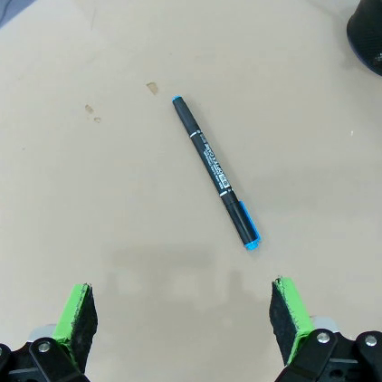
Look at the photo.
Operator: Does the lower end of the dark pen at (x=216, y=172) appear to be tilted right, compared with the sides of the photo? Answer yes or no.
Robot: yes
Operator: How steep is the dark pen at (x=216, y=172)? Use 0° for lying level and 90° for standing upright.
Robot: 0°
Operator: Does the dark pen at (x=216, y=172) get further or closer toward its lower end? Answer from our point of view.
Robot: closer
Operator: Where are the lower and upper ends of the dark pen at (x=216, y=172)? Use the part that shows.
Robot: (x=255, y=248) and (x=174, y=97)
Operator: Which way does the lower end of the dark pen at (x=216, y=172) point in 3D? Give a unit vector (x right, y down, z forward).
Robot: (0.45, 0.88, -0.16)
